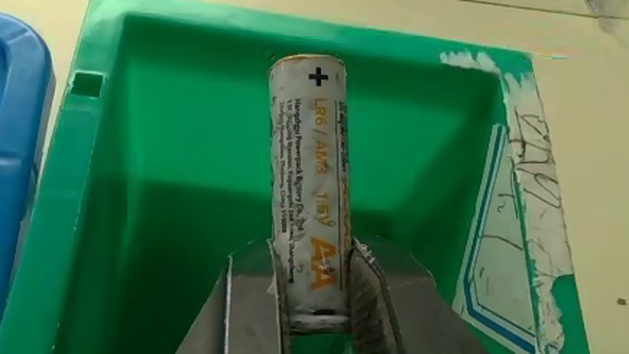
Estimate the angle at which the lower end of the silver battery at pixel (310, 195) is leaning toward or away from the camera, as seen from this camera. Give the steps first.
Ends: lower (312, 333); upper (308, 55)
Axis, upper to lower (right, down, forward): (0.02, 0.93, -0.37)
Result: 21° toward the camera.
